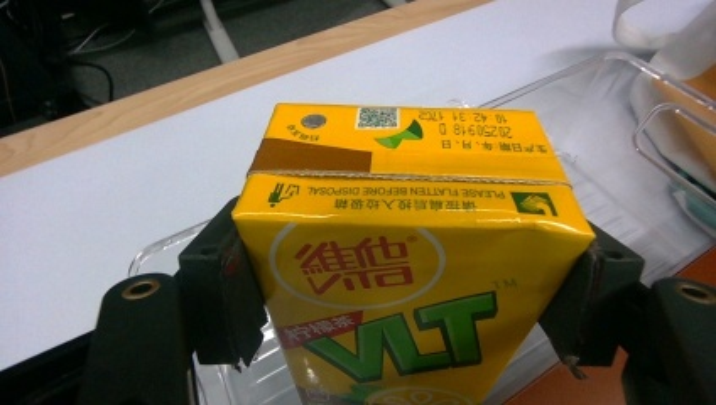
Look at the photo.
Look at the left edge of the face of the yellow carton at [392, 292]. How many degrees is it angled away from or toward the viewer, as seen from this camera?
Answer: 0 degrees
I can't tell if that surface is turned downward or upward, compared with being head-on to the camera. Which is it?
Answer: downward
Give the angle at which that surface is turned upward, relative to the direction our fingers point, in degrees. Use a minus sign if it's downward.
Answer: -20
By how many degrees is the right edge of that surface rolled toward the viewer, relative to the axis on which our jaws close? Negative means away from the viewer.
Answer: 4
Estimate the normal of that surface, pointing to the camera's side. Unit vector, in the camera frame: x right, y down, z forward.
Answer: x=-0.06, y=0.61, z=-0.79
